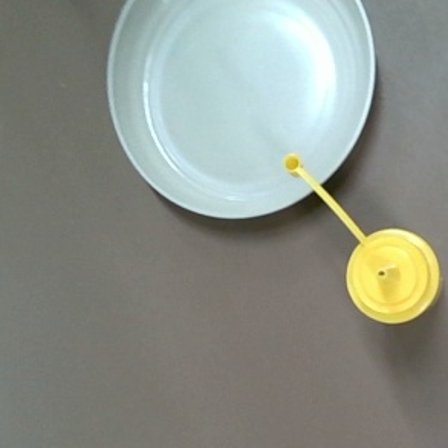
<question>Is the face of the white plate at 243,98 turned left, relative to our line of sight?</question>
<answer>Yes</answer>
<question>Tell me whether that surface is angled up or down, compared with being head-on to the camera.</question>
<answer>Up</answer>
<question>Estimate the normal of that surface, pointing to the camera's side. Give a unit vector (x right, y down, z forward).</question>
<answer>(-0.38, -0.13, -0.92)</answer>
